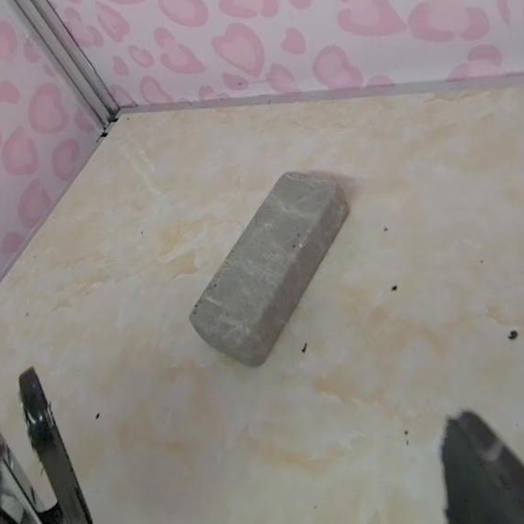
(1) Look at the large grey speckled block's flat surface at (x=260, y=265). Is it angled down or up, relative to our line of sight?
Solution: Up.
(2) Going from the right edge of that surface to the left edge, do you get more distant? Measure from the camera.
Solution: Yes.
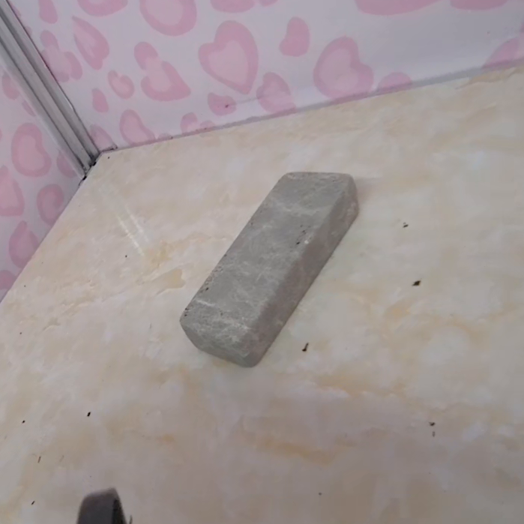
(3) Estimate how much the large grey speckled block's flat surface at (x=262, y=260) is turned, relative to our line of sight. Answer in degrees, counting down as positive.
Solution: -47
